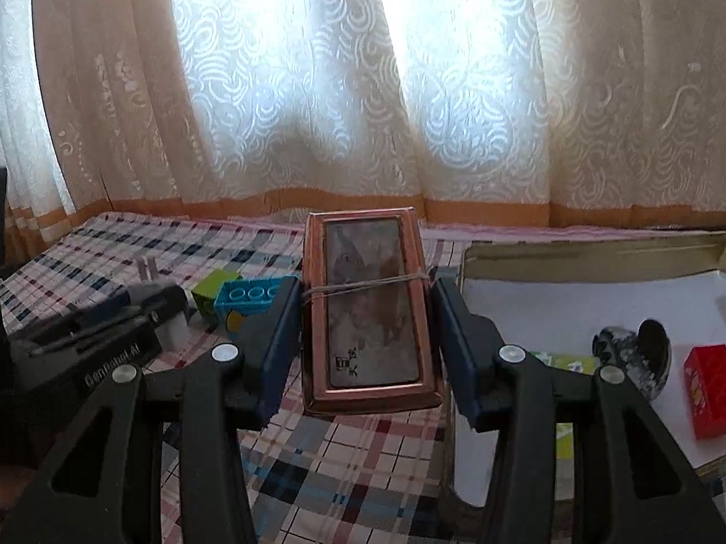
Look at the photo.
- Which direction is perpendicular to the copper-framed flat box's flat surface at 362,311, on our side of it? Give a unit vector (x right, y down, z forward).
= (-0.05, -0.48, -0.87)
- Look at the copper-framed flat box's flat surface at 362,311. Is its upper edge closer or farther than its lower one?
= farther
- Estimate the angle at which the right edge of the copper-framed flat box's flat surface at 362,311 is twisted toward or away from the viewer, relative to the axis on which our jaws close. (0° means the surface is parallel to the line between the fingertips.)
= 3 degrees toward the viewer
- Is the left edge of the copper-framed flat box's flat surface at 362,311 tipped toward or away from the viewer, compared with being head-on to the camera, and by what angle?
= 3 degrees away from the viewer
